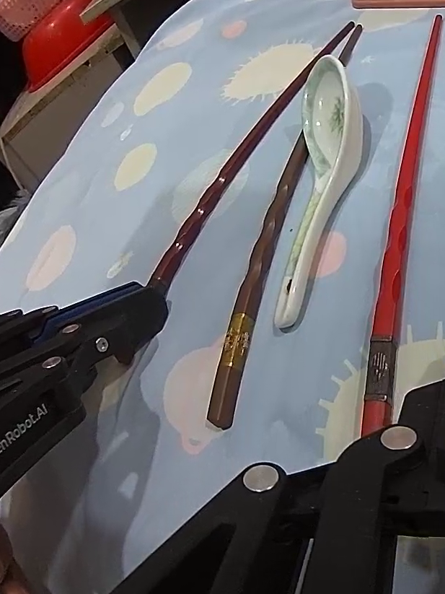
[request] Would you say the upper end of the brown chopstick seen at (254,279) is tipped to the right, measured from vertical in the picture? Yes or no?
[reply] Yes
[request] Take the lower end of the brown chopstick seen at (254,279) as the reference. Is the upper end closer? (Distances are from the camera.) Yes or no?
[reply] No
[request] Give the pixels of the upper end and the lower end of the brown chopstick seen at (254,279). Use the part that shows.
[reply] (307,135) and (218,428)
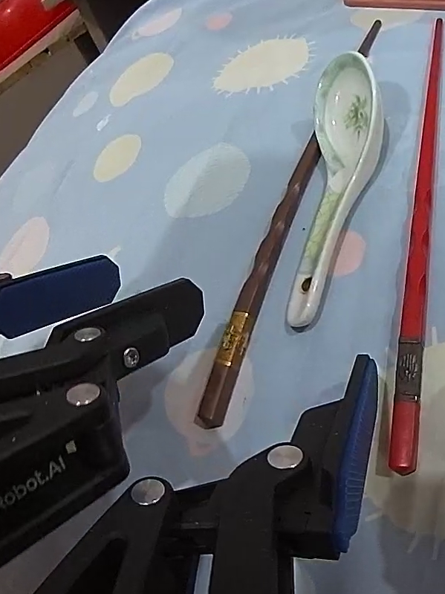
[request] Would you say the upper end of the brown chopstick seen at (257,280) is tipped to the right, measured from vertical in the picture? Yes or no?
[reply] Yes
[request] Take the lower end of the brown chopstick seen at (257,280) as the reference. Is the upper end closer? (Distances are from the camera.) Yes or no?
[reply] No
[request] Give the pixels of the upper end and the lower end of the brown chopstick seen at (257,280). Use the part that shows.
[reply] (320,135) and (206,428)
